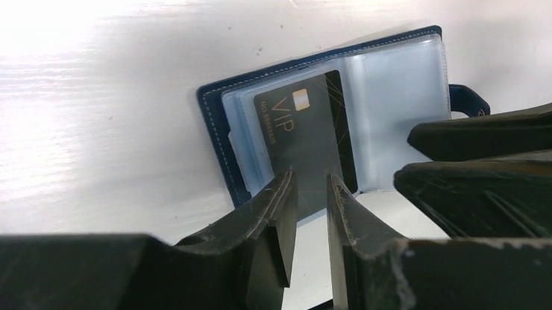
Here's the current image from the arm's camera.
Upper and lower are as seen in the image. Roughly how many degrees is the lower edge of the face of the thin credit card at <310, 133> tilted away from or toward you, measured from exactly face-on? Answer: 17 degrees away
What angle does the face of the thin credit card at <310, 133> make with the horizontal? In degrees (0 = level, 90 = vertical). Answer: 2 degrees
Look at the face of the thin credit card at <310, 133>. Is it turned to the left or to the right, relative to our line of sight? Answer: right
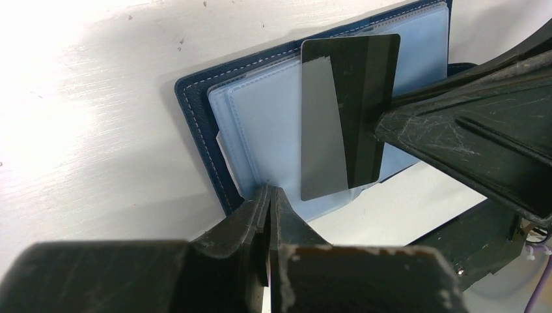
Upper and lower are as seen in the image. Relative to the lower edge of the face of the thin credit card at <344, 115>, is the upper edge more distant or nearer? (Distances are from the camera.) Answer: nearer
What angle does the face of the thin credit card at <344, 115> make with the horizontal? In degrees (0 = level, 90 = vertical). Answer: 4 degrees
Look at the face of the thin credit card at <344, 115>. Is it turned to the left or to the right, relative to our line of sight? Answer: right
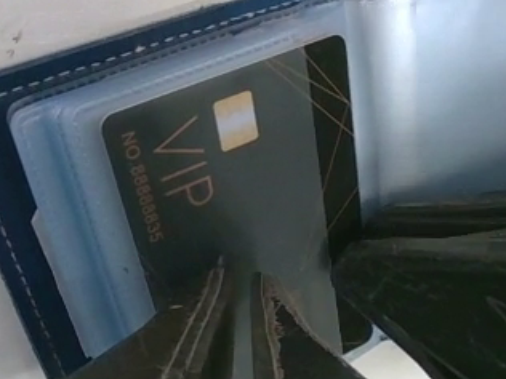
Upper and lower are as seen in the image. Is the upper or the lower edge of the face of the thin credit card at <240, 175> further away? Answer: lower
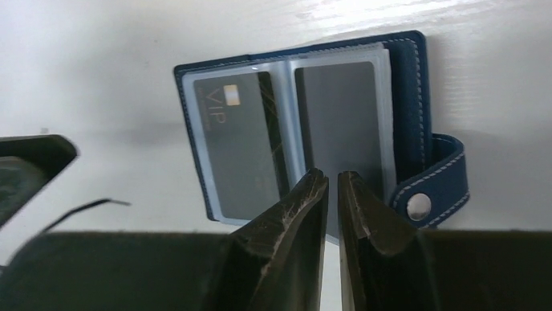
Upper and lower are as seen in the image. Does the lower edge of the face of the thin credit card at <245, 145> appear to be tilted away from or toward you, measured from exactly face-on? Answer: away
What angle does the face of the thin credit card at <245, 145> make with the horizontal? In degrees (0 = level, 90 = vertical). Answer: 3 degrees
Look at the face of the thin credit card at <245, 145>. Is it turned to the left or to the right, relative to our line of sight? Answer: left
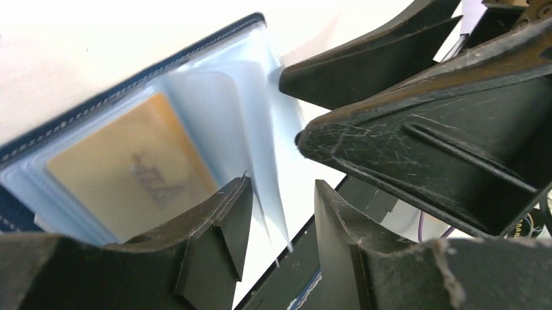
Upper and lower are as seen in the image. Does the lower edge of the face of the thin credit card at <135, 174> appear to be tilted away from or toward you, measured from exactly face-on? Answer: away
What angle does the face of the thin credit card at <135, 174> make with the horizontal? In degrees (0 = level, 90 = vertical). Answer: 2 degrees
